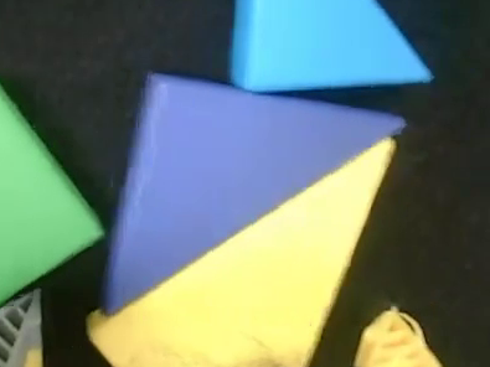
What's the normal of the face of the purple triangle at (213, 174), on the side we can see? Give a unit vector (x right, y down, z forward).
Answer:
[0.32, 0.27, -0.91]
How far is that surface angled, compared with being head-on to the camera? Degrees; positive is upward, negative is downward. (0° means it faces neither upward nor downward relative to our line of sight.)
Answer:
-15
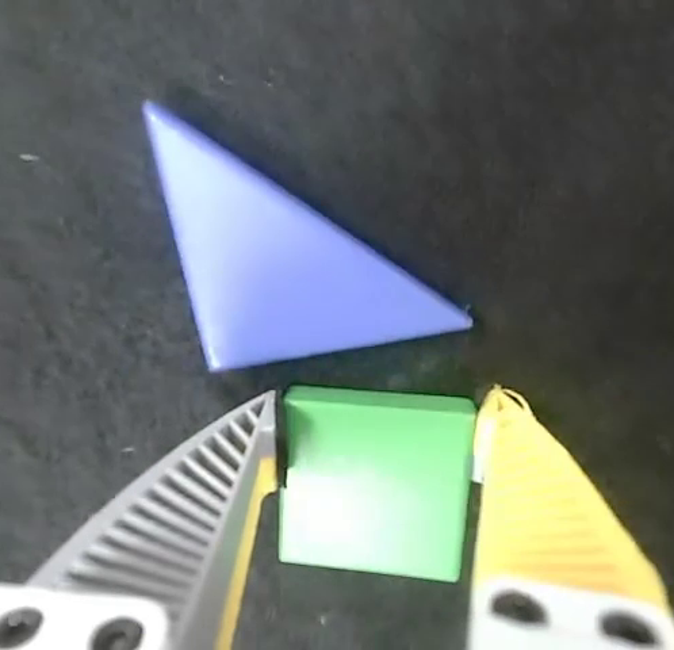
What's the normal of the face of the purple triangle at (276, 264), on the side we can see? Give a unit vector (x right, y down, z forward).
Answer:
[-0.09, 0.28, -0.96]
